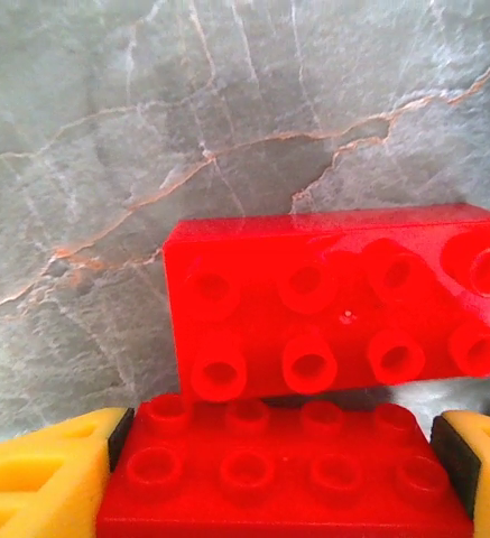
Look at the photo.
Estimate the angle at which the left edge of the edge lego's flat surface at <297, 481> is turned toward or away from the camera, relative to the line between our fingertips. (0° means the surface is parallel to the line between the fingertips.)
Toward the camera by 5°
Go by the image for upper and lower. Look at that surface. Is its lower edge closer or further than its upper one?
Closer
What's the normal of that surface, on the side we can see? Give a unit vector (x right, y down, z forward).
(0.03, -0.92, -0.40)
